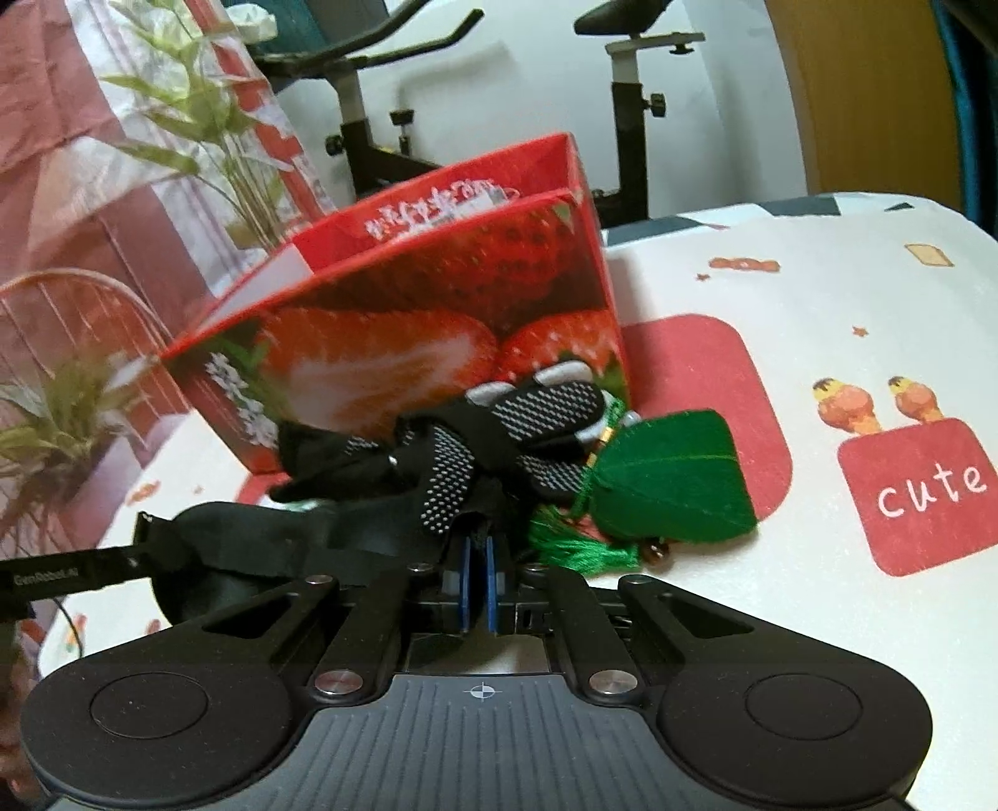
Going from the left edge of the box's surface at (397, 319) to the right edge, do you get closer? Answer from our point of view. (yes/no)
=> Yes
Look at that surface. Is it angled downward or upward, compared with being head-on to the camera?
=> Down
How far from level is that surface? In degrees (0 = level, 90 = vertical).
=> 90 degrees
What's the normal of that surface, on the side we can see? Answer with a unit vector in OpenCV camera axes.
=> x=-0.14, y=0.64, z=-0.75
